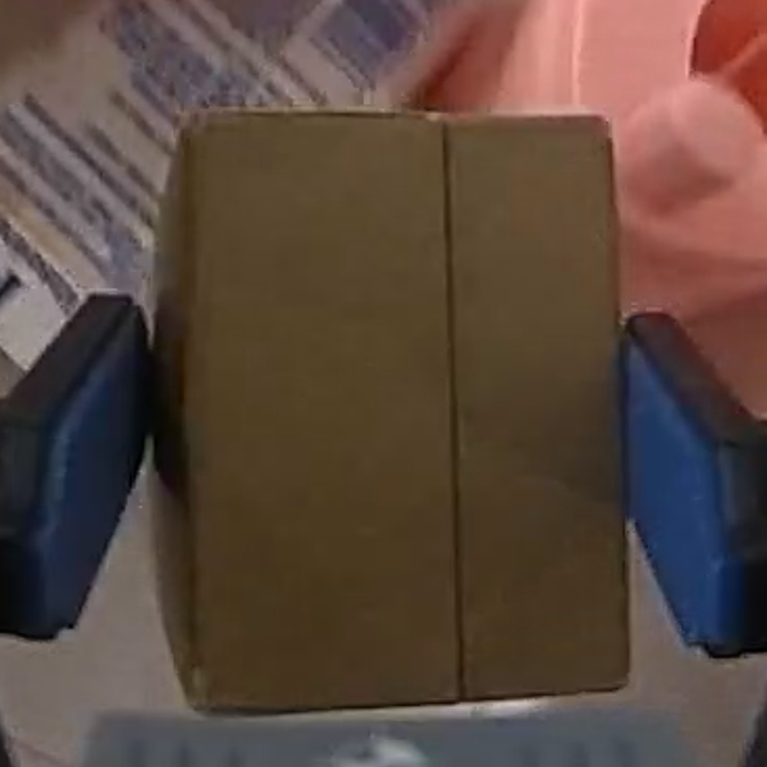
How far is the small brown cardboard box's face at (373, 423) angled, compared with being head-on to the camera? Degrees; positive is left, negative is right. -5
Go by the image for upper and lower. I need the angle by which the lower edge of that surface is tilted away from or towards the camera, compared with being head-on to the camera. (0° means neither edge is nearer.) 2 degrees away
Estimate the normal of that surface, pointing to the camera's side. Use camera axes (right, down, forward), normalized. (0.09, 0.01, -1.00)
